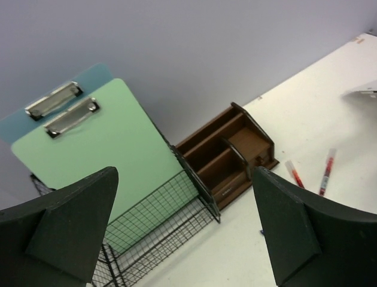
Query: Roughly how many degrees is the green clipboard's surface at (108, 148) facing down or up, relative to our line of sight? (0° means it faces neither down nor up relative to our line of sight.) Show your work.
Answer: Normal (right, down, forward): [0.37, 0.20, -0.91]
Result: down by 12°
